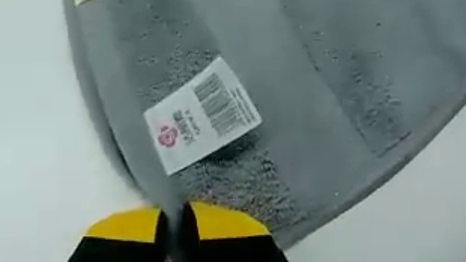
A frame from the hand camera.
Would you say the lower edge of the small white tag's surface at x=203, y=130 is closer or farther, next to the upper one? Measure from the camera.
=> Closer.
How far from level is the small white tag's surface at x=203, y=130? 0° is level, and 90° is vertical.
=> 18 degrees.
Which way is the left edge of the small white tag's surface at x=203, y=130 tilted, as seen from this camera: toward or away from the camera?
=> Away.
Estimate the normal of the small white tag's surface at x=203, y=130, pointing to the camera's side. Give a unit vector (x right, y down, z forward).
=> [-0.28, -0.20, -0.94]
